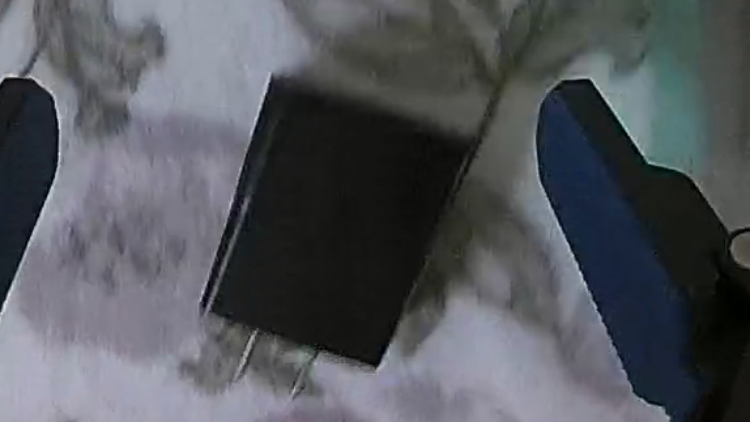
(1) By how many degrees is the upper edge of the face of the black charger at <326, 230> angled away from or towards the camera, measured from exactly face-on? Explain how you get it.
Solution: Normal (right, down, forward): [0.06, 0.22, -0.97]
Result: towards the camera by 14°
